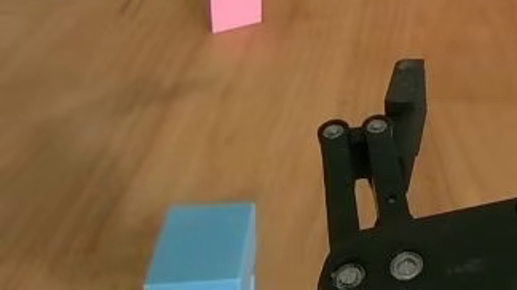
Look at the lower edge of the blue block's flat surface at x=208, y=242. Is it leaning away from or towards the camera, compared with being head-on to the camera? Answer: towards
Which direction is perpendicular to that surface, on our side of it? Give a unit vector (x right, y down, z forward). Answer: [-0.06, -0.67, -0.74]
